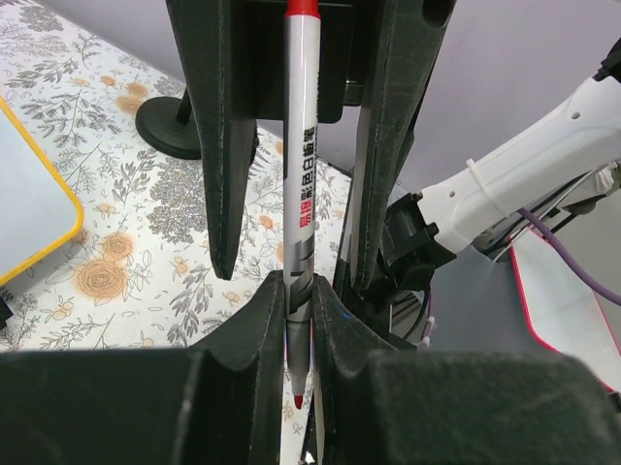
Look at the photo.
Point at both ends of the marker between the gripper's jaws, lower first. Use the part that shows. (297, 408) and (301, 0)
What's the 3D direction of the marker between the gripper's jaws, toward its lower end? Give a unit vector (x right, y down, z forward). [-0.02, 0.98, 0.21]
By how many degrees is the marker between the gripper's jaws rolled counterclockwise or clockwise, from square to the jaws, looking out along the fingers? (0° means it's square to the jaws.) 1° clockwise
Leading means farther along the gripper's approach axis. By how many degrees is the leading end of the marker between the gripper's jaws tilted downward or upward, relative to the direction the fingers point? 52° upward
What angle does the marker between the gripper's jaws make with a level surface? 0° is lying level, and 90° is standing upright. 47°
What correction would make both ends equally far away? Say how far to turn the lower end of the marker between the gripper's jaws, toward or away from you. turn it 11° toward me
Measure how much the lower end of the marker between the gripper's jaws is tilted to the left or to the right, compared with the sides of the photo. 1° to the left
